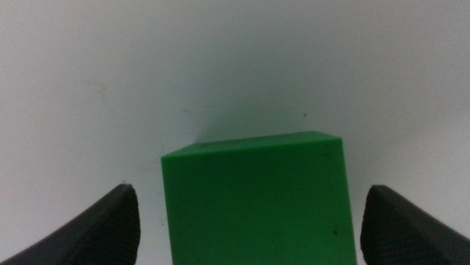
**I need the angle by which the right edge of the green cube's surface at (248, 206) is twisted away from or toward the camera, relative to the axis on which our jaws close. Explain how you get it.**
Normal (right, down, forward): x=-0.02, y=0.07, z=-1.00
Line between the fingertips: x=1.00, y=0.01, z=0.01
Result: Toward by 2 degrees.

